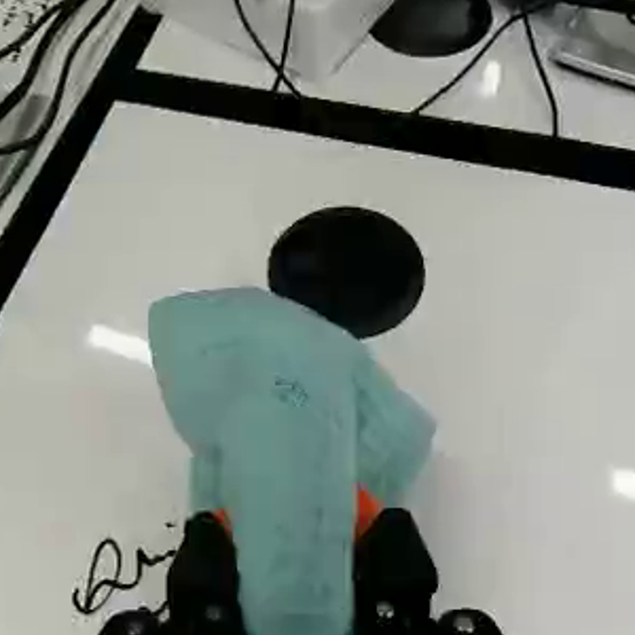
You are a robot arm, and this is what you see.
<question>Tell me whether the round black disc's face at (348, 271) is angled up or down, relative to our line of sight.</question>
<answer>Up.</answer>
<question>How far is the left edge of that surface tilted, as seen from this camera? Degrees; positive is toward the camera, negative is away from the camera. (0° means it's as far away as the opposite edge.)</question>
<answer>3</answer>
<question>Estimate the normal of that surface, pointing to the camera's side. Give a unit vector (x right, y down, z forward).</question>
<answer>(0.00, -0.50, -0.87)</answer>
